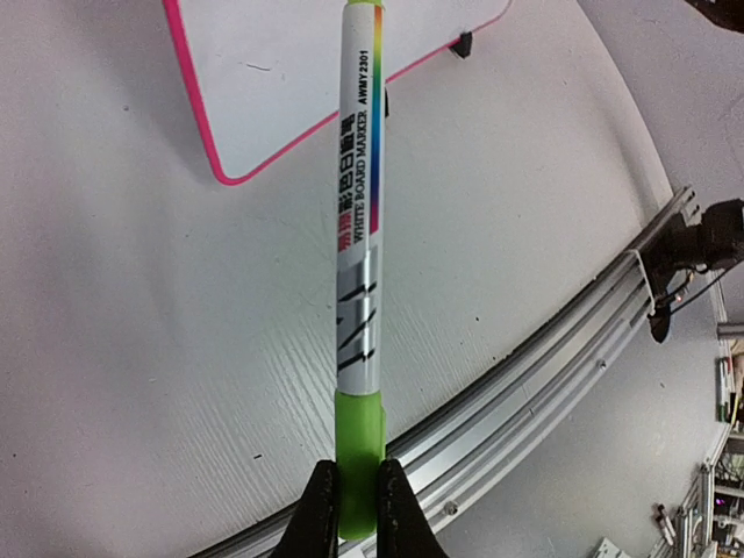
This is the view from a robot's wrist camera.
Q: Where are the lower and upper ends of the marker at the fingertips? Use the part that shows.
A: (357, 539) and (363, 0)
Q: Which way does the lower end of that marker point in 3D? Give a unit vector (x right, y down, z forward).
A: (-0.01, 1.00, 0.03)
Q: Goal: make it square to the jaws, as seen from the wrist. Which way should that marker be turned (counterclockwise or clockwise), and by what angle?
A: turn it counterclockwise by 1°
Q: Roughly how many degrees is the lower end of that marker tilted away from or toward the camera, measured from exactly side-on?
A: away by 1°
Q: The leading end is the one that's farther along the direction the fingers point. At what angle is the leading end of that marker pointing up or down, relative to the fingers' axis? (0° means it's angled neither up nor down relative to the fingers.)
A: up by 66°
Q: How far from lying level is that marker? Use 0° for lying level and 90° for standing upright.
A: 9°
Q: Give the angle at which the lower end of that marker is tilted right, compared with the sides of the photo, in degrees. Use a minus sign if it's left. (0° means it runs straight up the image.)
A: -1
